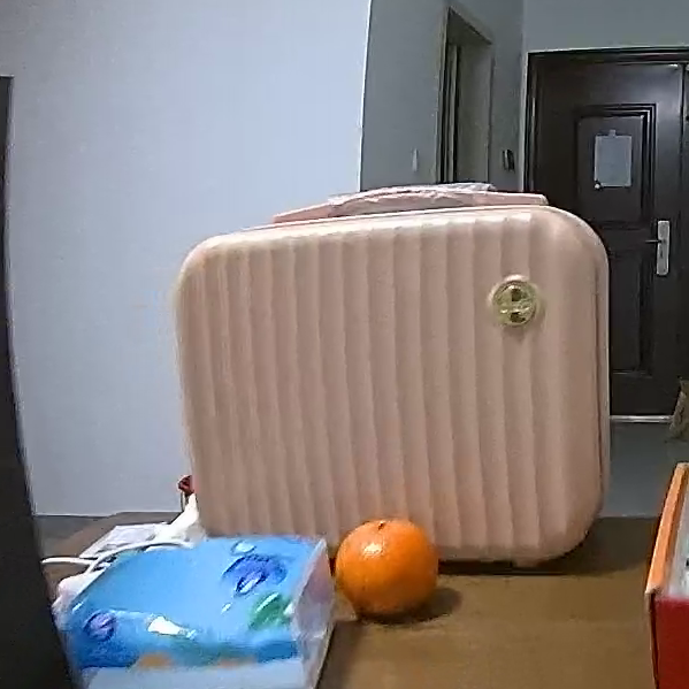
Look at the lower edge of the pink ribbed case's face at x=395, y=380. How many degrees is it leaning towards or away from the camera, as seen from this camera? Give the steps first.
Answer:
Normal (right, down, forward): (-0.38, 0.10, -0.92)
Result: Away by 9°.
